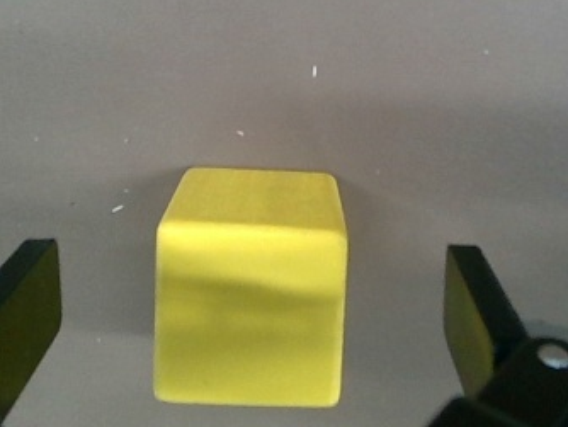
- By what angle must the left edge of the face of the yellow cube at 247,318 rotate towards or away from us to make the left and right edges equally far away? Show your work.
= Normal (right, down, forward): x=-0.01, y=0.34, z=-0.94
Result: turn it 4 degrees towards us
